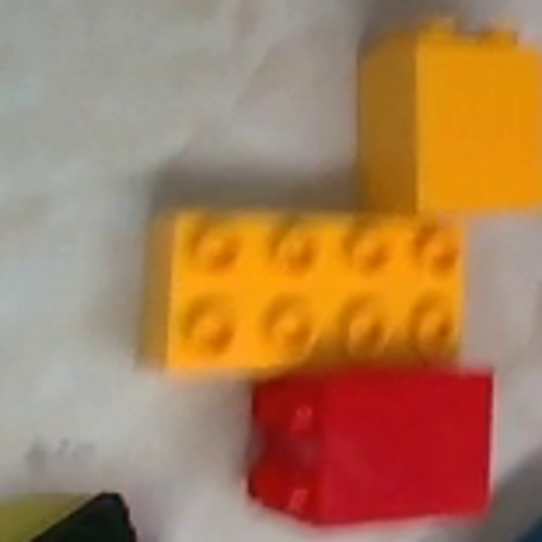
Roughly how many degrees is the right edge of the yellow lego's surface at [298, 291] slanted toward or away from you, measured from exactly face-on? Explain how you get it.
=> Normal (right, down, forward): [0.32, 0.05, -0.95]
Result: 20° away from me
